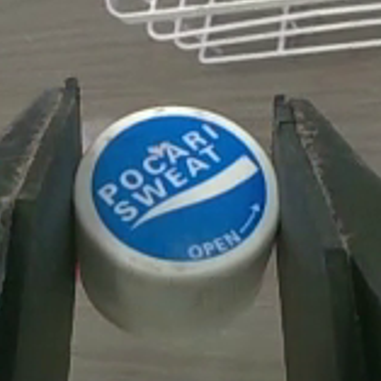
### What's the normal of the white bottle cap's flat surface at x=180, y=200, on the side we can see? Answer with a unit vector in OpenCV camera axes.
(0.11, -0.57, -0.81)

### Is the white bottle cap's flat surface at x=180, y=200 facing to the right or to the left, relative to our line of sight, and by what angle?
7° right

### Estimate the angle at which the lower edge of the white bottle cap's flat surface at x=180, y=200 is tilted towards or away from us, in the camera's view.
34° towards

